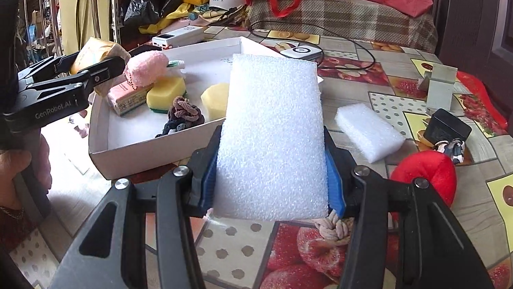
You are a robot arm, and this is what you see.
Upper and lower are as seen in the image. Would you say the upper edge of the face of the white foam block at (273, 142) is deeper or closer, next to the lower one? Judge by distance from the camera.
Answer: deeper
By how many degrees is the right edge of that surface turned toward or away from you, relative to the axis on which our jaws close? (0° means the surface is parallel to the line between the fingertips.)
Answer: away from me by 3 degrees
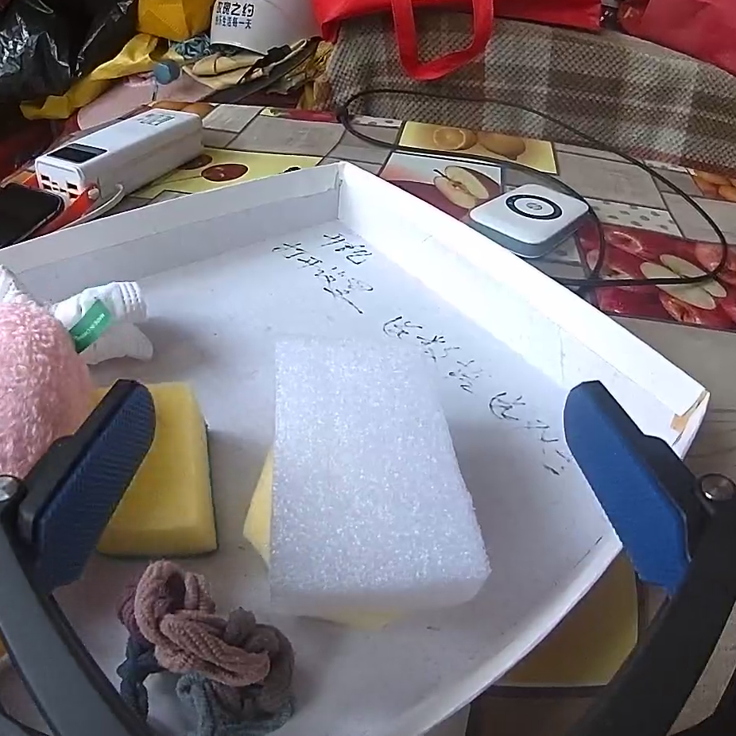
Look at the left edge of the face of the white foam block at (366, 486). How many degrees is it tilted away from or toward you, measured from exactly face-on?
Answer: toward me by 8 degrees
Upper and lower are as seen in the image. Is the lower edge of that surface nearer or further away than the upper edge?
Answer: nearer
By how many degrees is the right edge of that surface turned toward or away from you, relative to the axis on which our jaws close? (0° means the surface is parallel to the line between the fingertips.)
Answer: away from me by 6 degrees
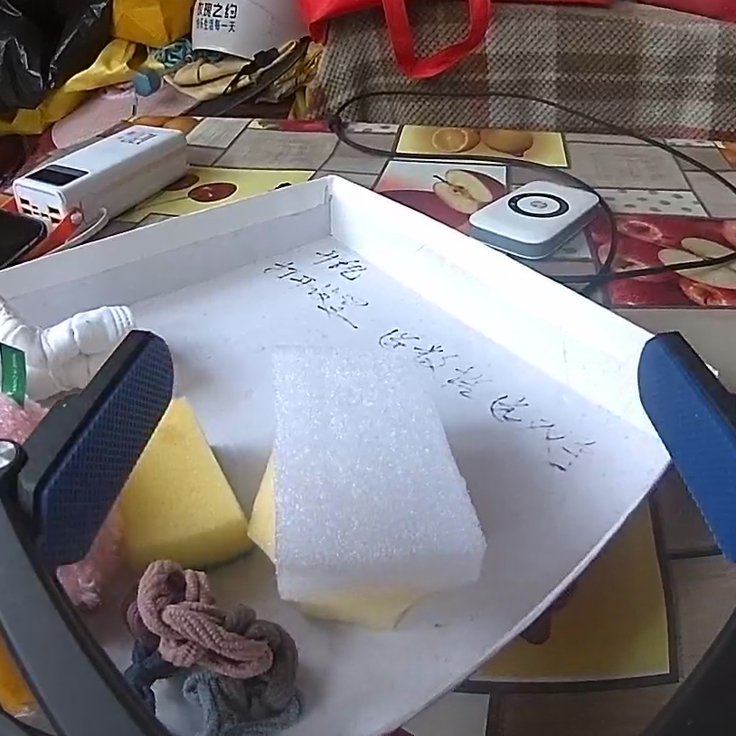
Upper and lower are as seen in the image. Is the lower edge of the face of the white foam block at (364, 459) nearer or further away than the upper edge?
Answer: nearer
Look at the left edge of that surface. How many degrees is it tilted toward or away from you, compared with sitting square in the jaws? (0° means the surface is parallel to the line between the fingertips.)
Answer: toward me by 6 degrees
